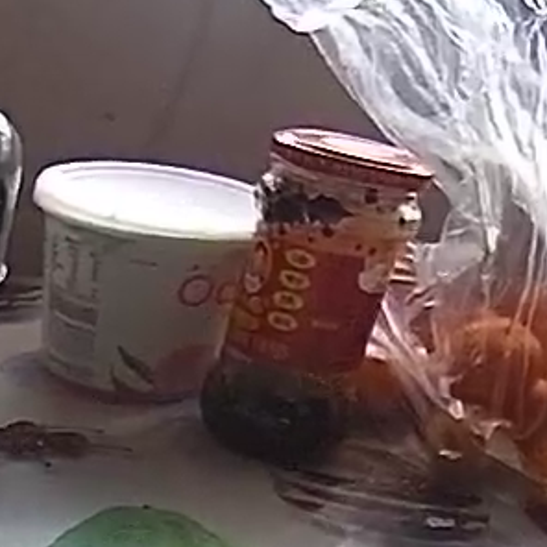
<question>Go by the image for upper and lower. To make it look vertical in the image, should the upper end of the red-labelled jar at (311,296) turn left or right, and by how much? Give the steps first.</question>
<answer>Ends: upper (364,137); lower (263,459)
Result: turn it 17 deg left</answer>
